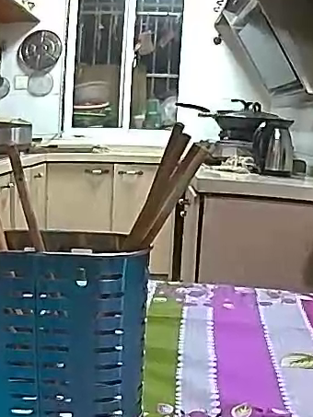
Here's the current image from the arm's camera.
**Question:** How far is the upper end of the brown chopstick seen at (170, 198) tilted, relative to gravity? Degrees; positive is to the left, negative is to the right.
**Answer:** -28

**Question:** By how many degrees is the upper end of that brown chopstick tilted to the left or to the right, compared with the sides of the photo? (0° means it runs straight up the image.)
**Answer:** 31° to the right

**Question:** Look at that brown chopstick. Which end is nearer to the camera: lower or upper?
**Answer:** the upper end

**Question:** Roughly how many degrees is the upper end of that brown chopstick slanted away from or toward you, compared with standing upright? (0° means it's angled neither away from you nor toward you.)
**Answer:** 5° toward me

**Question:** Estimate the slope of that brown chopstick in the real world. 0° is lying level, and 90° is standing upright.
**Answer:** 62°

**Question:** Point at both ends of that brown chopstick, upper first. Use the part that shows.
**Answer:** (205, 142) and (136, 255)

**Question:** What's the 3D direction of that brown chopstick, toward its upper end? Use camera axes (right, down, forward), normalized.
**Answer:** x=0.50, y=-0.84, z=-0.23

